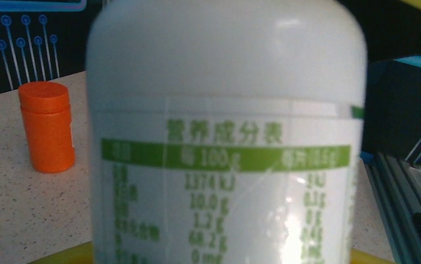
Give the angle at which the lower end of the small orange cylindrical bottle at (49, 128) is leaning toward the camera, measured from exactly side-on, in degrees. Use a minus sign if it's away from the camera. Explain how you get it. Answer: Ends: lower (55, 172); upper (42, 81)
Axis, upper to lower (right, down, forward): x=-0.20, y=0.87, z=0.46
Result: -29
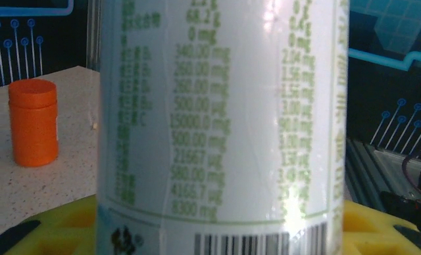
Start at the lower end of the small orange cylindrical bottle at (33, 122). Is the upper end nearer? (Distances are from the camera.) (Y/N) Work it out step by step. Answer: Ends: upper (30, 79); lower (35, 166)
Axis, lower to upper (right, down, forward): x=0.19, y=-0.88, z=-0.44
Result: Y
